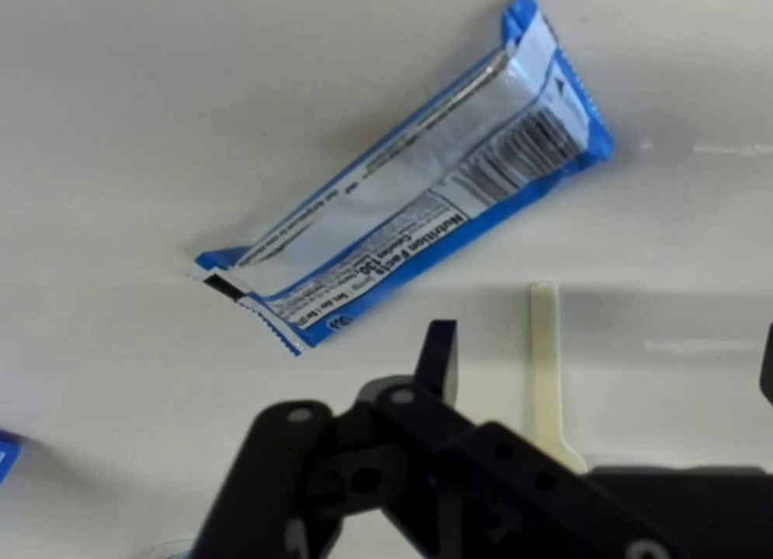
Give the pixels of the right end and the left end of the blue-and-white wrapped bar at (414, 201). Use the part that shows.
(584, 79) and (238, 327)
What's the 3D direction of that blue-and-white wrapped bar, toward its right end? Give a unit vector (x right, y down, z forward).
[0.72, -0.49, -0.50]
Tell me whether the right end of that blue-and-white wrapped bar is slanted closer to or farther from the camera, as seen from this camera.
Closer
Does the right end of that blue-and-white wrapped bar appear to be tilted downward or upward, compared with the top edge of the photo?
Up
